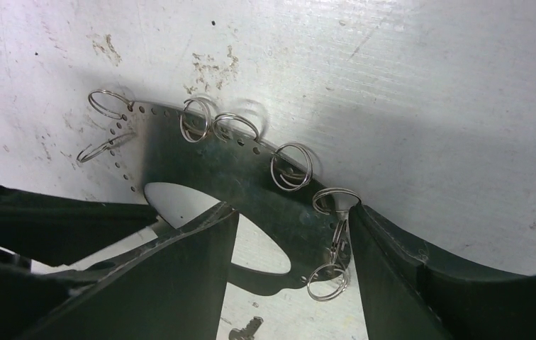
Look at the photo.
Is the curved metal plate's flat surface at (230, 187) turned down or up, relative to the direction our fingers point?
Up.
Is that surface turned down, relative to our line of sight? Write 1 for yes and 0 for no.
1
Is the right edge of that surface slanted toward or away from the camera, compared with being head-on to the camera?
Toward.
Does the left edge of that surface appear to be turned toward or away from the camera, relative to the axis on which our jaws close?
Away.
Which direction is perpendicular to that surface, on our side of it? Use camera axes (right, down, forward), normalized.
[-0.47, 0.43, -0.77]
